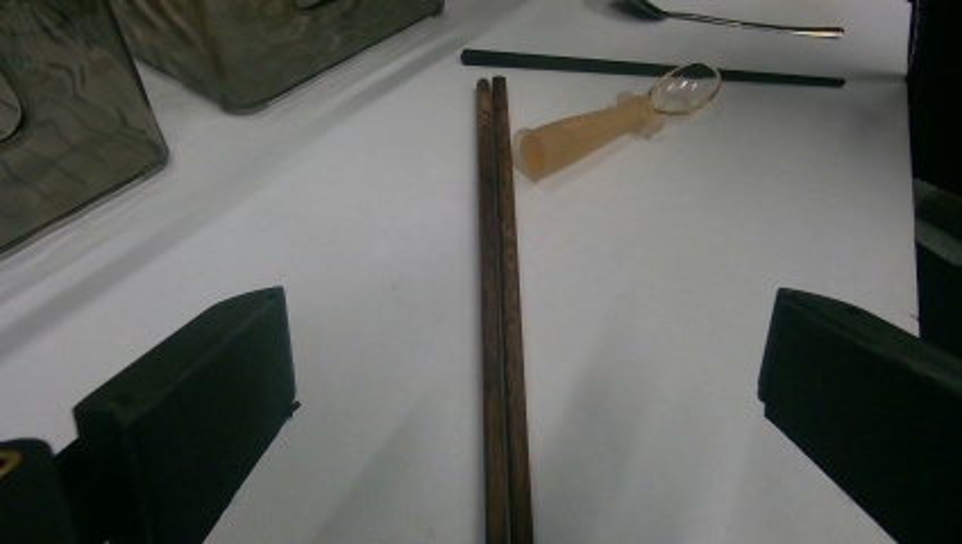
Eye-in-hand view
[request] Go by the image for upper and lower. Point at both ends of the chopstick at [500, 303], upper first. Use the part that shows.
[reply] [491, 78] and [510, 543]
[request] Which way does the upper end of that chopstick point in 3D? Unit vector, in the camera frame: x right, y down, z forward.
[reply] [-0.01, -0.78, 0.62]
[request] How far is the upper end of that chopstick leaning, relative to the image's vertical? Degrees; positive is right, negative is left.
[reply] -2
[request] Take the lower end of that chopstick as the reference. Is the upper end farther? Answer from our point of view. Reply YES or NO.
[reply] YES
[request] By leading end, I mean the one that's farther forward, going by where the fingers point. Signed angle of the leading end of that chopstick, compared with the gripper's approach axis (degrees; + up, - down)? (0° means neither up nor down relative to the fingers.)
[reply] 33
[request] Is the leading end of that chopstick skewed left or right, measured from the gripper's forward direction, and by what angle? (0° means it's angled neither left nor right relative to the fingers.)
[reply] 1 degree left
